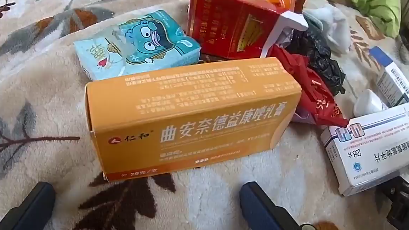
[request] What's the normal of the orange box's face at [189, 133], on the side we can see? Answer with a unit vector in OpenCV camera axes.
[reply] [0.36, 0.73, -0.59]
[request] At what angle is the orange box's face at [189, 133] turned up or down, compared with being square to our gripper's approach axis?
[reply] 34 deg down.
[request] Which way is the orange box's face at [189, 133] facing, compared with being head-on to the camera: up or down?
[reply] Down.
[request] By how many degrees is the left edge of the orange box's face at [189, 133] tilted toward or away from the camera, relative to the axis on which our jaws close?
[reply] 11 deg toward.
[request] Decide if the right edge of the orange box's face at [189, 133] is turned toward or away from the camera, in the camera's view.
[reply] Away.
